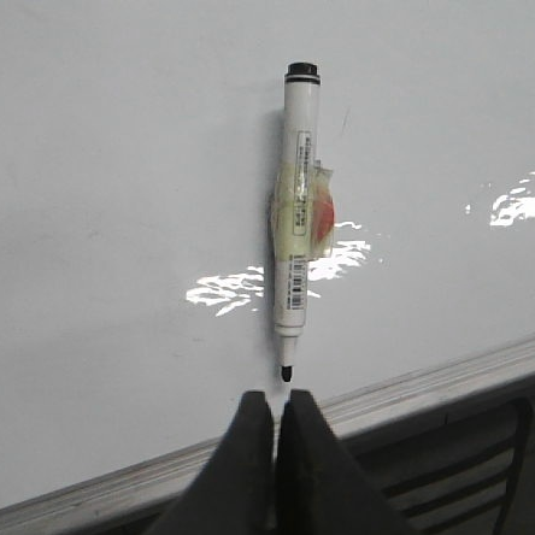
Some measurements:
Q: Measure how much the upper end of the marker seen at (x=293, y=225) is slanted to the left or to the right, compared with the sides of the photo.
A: Right by 3°
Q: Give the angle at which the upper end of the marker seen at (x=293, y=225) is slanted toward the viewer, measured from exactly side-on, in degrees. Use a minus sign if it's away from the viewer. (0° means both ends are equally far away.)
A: 7
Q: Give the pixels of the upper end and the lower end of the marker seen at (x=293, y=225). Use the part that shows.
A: (x=301, y=62) and (x=286, y=381)
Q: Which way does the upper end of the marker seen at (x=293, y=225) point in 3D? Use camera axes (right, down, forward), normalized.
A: x=0.04, y=-0.98, z=-0.18
